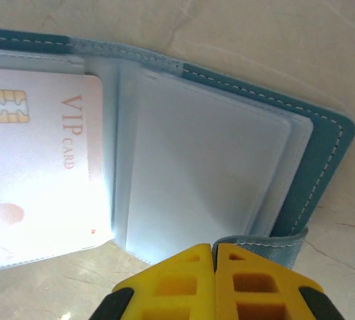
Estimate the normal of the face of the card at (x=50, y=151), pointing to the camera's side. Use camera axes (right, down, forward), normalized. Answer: (0.43, 0.46, -0.78)
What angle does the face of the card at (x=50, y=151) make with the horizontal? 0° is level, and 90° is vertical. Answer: 53°.
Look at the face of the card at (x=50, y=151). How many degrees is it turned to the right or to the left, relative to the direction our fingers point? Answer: 32° right.
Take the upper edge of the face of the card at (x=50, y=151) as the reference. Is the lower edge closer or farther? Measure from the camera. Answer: Farther.
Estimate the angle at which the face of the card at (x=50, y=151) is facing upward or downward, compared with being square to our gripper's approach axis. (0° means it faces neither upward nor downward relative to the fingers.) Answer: 7° down.
